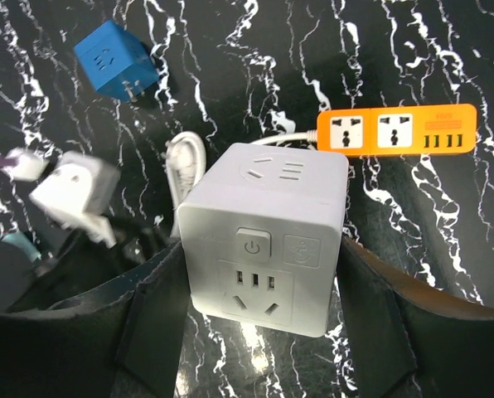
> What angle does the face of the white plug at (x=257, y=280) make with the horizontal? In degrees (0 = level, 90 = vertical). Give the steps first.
Normal (right, down, forward): x=-0.27, y=0.47, z=-0.84
Up: x=-0.26, y=0.07, z=-0.96
Result: 24°.
